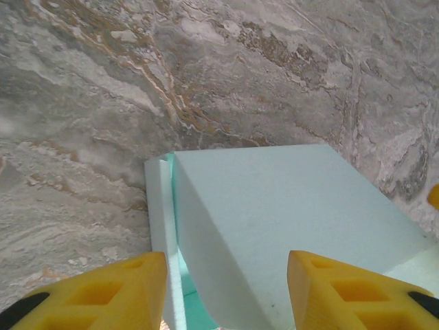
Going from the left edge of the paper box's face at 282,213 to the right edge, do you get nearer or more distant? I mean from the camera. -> more distant
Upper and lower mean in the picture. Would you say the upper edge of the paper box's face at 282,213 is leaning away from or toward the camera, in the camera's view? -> away from the camera
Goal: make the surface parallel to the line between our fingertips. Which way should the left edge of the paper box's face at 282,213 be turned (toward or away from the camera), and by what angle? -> turn it 19 deg away from the camera
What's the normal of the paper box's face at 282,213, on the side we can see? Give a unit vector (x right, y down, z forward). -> (0.30, -0.73, -0.62)
